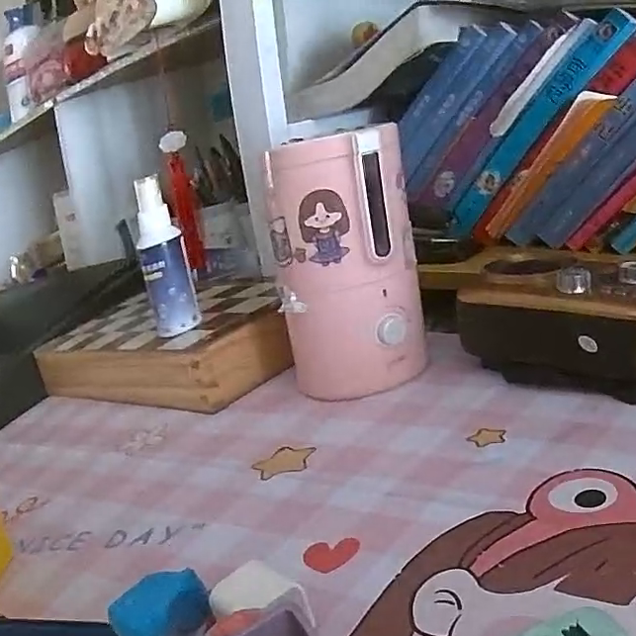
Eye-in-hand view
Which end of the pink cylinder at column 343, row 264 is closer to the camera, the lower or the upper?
The upper end
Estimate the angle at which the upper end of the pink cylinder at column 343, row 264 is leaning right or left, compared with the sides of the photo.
8° left
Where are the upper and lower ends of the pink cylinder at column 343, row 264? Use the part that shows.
column 328, row 134 and column 363, row 396
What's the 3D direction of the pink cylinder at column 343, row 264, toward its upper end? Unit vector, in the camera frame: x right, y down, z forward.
(-0.19, -0.94, -0.28)
